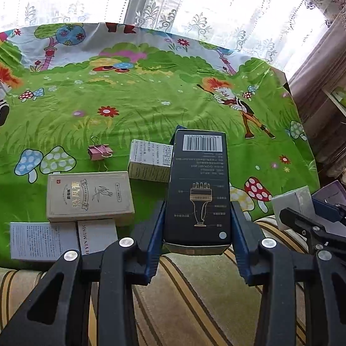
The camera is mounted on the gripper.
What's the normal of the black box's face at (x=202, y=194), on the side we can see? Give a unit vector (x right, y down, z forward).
x=-0.07, y=-0.49, z=-0.87
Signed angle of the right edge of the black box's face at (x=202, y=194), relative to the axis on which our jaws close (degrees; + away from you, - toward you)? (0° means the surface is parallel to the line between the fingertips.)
1
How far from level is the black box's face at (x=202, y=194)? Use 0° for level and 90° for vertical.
20°
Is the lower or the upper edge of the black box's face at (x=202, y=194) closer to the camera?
Lower
